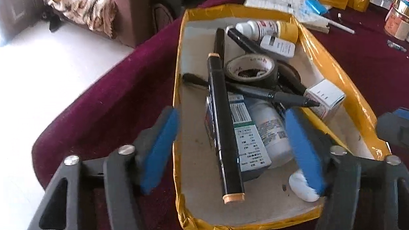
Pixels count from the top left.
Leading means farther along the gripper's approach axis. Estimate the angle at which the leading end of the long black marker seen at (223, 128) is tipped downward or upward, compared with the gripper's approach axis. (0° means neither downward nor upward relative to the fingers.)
23° up
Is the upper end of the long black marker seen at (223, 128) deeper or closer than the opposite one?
Deeper
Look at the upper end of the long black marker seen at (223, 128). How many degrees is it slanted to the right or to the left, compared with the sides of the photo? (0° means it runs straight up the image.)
8° left
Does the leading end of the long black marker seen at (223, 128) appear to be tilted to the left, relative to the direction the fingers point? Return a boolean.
True
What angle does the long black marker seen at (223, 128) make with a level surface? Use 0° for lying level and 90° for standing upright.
1°
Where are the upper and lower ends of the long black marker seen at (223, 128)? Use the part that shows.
(213, 52) and (235, 202)
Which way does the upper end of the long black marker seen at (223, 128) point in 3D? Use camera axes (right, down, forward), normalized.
[-0.05, -0.82, 0.57]
